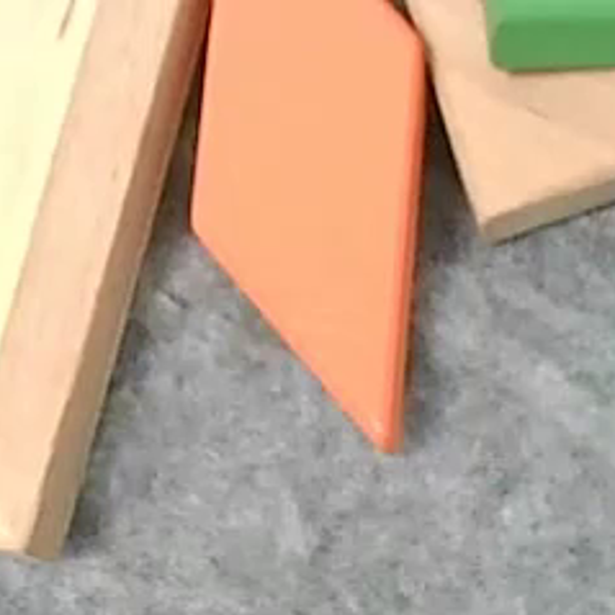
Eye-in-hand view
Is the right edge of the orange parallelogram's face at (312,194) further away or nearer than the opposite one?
nearer
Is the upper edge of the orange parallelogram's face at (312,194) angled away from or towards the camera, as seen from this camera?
away from the camera
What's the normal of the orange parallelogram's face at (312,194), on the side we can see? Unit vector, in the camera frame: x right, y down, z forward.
(-0.24, -0.34, -0.91)
